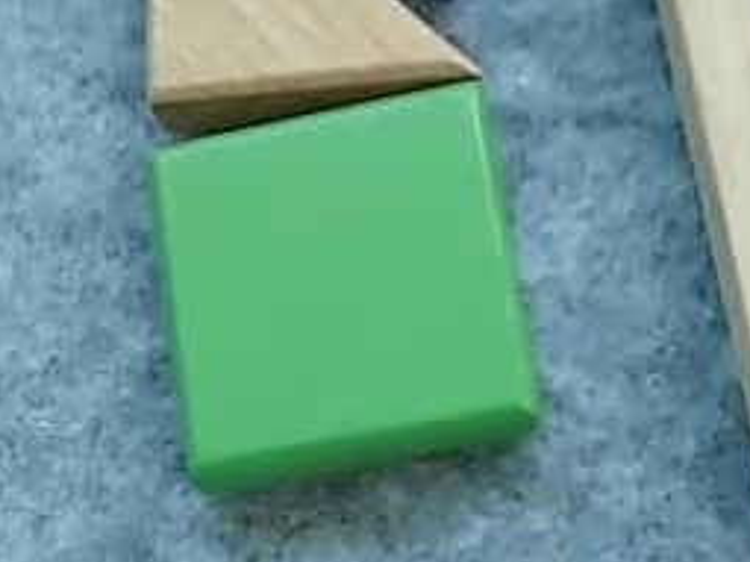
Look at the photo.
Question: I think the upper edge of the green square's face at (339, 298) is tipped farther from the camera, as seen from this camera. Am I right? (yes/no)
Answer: yes

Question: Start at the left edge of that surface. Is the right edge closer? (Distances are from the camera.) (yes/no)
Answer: yes

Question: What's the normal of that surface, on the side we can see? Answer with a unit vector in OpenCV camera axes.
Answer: [-0.12, -0.35, -0.93]

